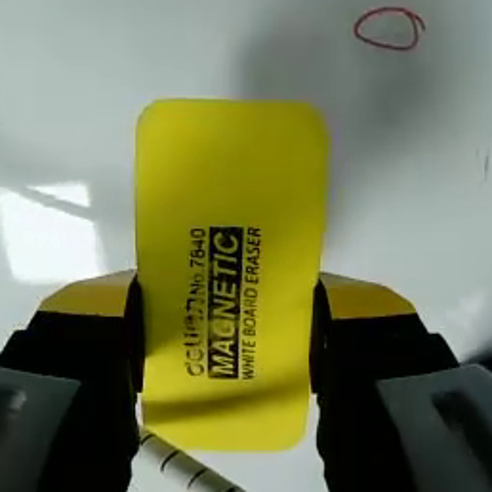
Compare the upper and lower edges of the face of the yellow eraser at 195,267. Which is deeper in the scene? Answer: Lower
